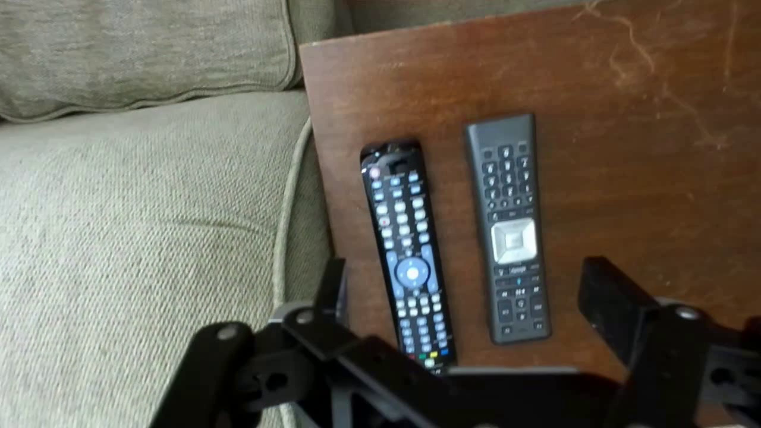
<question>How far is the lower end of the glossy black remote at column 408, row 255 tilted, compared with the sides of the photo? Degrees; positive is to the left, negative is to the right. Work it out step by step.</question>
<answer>Ends: lower column 428, row 374; upper column 389, row 141
Result: -9</answer>
